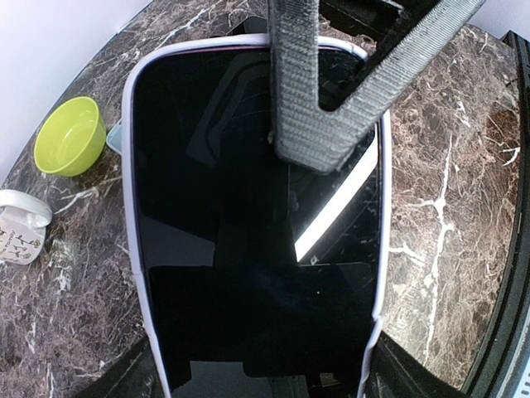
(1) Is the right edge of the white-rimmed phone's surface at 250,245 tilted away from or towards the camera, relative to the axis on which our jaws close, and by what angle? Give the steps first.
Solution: Normal (right, down, forward): [0.03, 0.12, -0.99]
Line between the fingertips: [1.00, -0.02, 0.01]
Result: Away by 1 degree
